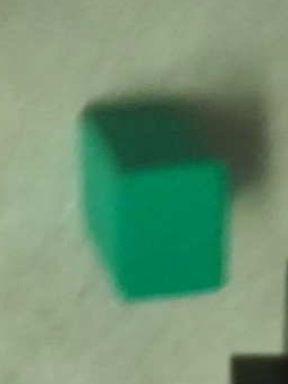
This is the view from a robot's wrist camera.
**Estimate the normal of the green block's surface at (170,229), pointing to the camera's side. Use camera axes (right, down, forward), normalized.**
x=0.19, y=0.41, z=-0.89

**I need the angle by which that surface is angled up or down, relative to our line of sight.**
down by 27 deg

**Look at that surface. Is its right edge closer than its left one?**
no

